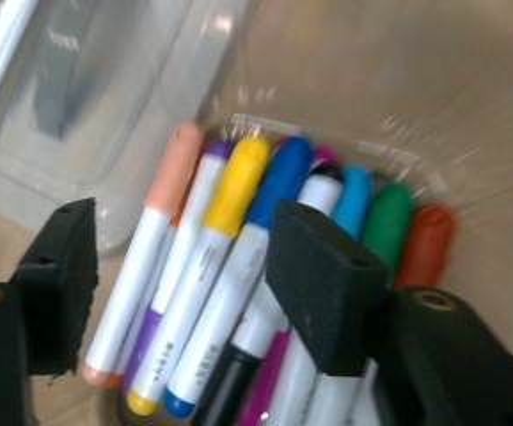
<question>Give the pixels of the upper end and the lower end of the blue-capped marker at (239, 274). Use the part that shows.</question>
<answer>(300, 137) and (174, 415)</answer>
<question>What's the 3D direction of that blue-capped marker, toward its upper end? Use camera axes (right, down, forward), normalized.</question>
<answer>x=0.40, y=-0.91, z=0.10</answer>
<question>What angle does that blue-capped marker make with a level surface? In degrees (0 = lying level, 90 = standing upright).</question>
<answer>5°</answer>
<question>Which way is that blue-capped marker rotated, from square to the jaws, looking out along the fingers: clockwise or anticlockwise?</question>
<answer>clockwise</answer>
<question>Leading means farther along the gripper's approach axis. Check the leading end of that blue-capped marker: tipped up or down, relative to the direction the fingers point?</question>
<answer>up</answer>
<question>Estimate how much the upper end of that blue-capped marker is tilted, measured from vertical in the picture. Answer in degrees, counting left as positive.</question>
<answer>-24</answer>
